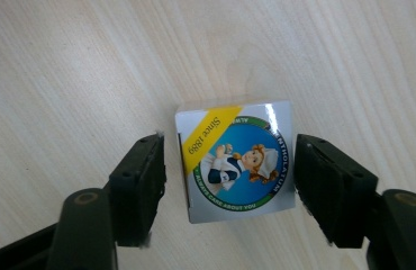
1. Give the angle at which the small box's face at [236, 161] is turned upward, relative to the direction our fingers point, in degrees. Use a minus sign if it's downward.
9
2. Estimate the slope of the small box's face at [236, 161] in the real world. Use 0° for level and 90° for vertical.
3°
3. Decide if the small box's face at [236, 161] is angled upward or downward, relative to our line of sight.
Down
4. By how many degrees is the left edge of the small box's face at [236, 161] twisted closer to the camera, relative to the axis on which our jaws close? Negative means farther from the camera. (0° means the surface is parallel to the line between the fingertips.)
3
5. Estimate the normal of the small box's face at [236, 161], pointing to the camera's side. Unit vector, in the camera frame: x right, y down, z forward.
x=0.06, y=0.15, z=-0.99
